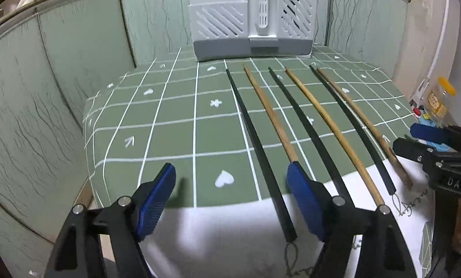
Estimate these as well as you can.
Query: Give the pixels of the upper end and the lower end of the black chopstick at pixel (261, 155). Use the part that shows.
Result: (226, 68) and (292, 242)
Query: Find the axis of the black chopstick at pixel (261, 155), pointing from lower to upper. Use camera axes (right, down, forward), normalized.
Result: x=-0.19, y=-0.73, z=0.66
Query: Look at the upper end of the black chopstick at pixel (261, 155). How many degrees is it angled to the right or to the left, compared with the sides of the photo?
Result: 21° to the left
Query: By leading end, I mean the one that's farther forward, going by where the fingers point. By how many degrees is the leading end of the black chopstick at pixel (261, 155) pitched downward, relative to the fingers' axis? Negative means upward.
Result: -27
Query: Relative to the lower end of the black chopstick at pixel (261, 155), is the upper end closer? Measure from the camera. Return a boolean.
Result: false
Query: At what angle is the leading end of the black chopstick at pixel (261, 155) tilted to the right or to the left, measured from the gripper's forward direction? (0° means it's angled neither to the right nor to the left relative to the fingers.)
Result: 12° to the left
